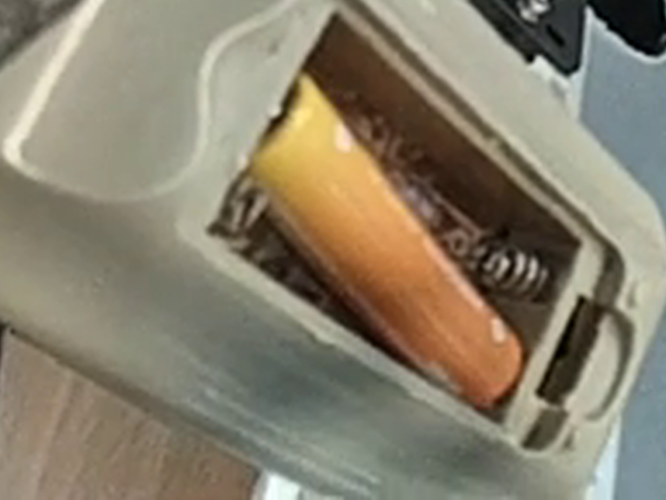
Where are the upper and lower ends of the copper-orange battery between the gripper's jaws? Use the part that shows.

262,108 and 505,397

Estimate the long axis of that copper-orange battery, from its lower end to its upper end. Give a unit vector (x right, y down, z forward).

[-0.54, -0.65, -0.53]

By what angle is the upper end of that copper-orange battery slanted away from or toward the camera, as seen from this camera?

35 deg toward

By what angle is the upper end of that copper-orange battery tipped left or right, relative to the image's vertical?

40 deg left

